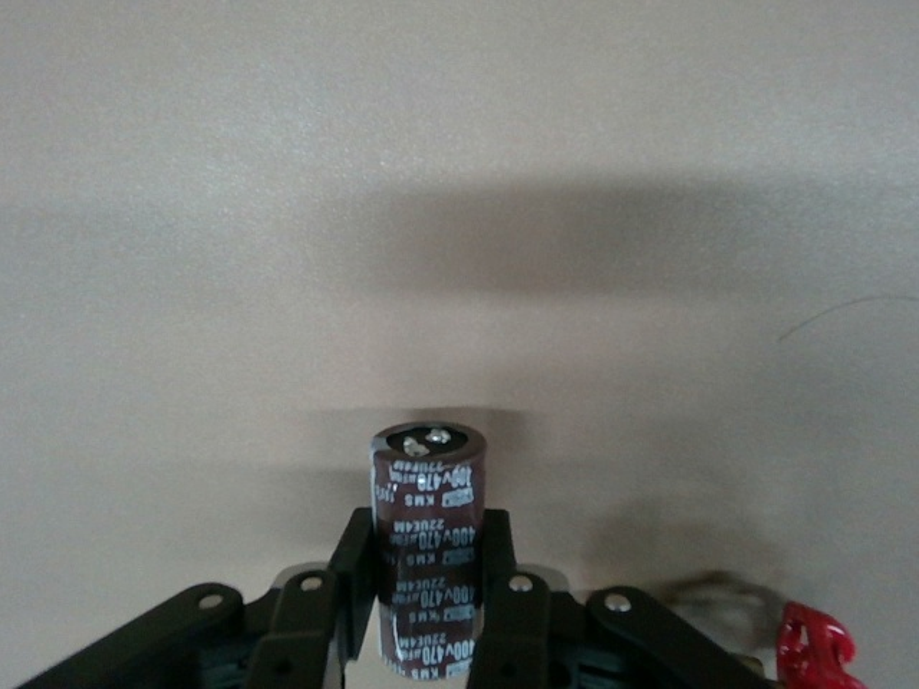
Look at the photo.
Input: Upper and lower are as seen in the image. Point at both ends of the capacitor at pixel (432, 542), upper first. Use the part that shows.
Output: (430, 422) and (434, 678)
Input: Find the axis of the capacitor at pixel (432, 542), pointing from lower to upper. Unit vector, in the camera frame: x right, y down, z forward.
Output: [-0.01, -0.99, -0.13]
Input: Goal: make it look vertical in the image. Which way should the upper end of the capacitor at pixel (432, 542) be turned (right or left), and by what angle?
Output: turn it right by 1 degree
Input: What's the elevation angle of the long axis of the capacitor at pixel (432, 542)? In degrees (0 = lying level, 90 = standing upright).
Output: 5 degrees
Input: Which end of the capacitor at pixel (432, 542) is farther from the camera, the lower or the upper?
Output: lower
